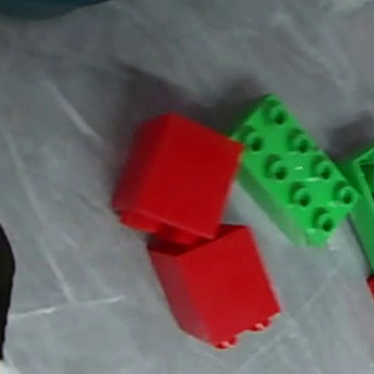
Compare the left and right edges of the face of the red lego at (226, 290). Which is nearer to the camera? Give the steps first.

Normal (right, down, forward): (0.41, -0.02, -0.91)
Result: Left.

